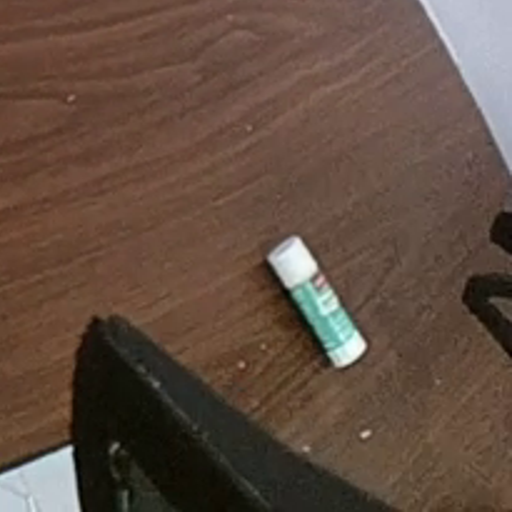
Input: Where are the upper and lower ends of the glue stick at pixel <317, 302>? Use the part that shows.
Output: <281, 243> and <352, 361>
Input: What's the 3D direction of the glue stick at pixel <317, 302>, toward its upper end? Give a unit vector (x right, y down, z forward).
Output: [-0.55, -0.81, -0.19]
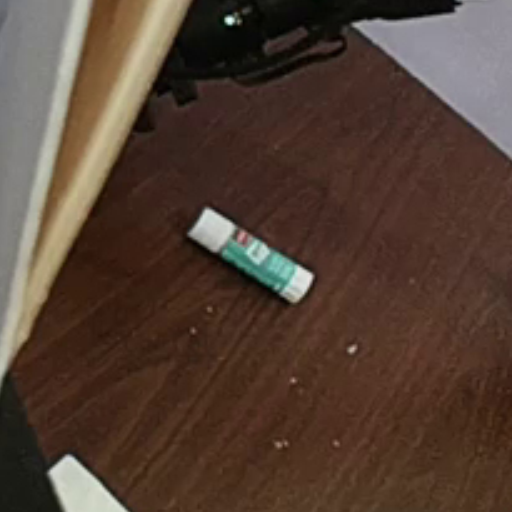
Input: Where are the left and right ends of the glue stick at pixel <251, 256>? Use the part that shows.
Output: <194, 221> and <308, 291>
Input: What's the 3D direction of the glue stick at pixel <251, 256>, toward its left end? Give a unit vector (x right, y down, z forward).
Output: [-0.83, -0.52, -0.19]
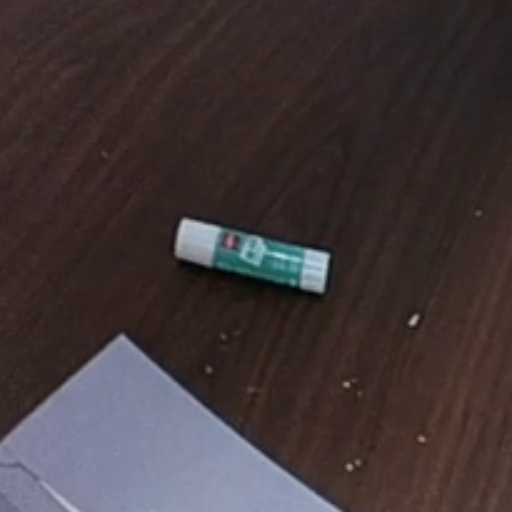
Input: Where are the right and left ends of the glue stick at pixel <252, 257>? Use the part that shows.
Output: <328, 273> and <176, 239>
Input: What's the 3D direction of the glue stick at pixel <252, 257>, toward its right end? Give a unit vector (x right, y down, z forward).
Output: [0.98, 0.19, -0.11]
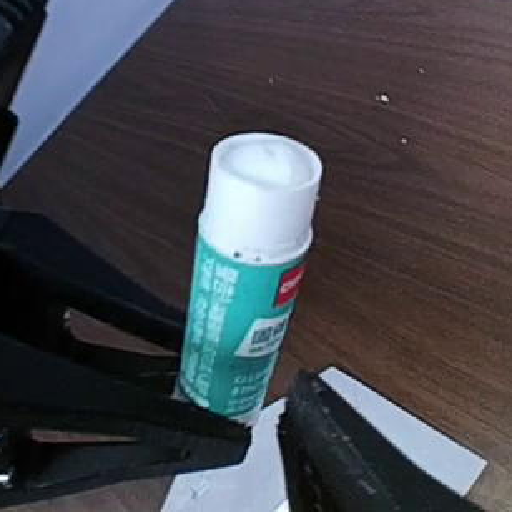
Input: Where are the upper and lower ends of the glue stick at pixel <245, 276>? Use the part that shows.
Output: <267, 133> and <215, 418>
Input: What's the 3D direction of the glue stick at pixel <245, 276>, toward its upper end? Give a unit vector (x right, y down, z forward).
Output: [0.14, -0.81, -0.57]
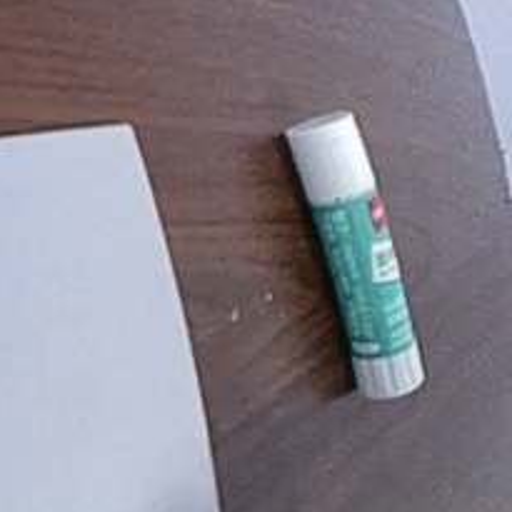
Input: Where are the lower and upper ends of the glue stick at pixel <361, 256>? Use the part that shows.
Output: <392, 397> and <319, 116>
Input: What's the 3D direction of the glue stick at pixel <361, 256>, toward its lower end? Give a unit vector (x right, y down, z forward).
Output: [0.28, 0.94, 0.21]
